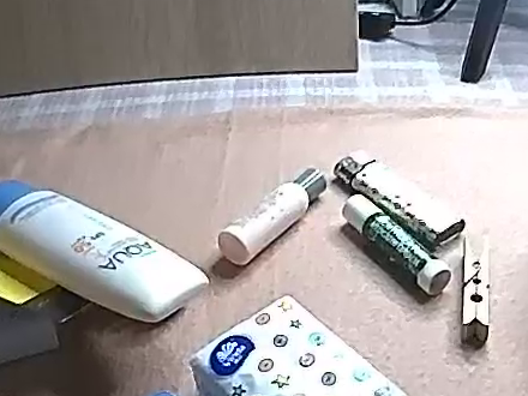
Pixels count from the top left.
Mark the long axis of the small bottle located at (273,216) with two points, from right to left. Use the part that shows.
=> (322,174) and (224,258)
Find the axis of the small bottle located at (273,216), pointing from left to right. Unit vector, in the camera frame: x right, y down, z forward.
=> [0.61, -0.50, 0.61]
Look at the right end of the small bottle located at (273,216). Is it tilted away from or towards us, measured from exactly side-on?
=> away from us
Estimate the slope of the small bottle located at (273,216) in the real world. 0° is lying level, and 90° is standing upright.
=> 2°
